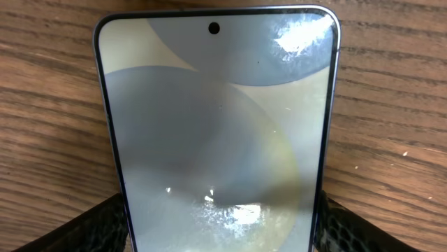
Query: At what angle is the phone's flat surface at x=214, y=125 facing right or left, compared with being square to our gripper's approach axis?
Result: left by 2 degrees
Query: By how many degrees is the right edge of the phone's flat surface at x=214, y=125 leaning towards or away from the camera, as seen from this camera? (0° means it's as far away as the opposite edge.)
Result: towards the camera by 4 degrees
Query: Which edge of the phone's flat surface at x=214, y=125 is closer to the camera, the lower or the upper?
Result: the upper edge
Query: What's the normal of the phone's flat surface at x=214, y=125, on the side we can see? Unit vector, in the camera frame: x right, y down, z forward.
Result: x=-0.03, y=0.35, z=-0.94
